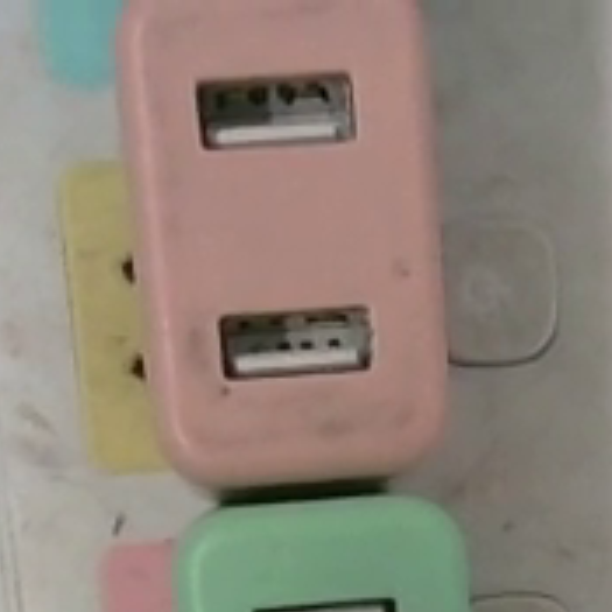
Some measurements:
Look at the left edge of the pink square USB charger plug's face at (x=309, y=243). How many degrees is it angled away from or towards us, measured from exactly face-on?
2° towards
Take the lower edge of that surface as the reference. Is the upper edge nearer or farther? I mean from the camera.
farther
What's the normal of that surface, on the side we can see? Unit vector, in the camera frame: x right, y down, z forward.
x=0.03, y=-0.13, z=-0.99
